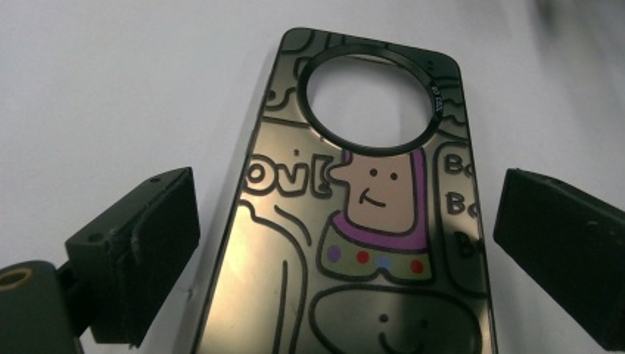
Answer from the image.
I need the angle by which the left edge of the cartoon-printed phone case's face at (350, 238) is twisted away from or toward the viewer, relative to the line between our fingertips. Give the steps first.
Normal (right, down, forward): [0.09, -0.48, -0.87]
Line between the fingertips: [1.00, 0.00, 0.00]
Result: Toward by 5°.
